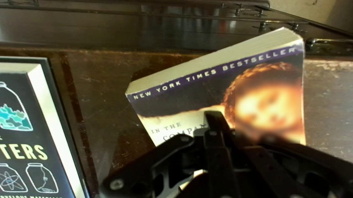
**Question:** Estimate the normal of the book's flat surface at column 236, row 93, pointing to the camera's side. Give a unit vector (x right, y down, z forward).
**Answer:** (-0.11, 0.43, -0.90)

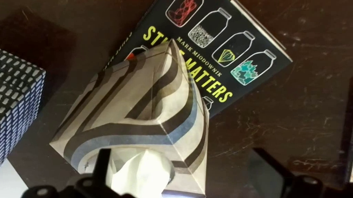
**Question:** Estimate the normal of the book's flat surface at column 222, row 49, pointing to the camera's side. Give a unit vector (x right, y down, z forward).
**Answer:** (-0.08, 0.52, -0.85)

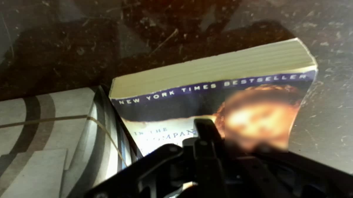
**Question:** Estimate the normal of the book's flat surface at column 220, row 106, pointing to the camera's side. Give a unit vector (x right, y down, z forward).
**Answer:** (0.02, 0.62, -0.79)

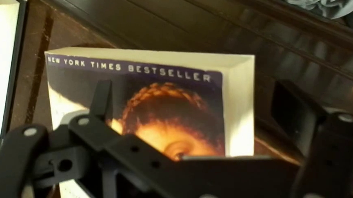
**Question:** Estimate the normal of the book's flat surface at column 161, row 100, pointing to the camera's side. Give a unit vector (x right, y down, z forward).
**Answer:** (-0.50, 0.31, -0.81)

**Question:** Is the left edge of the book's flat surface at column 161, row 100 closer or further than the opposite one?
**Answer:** further

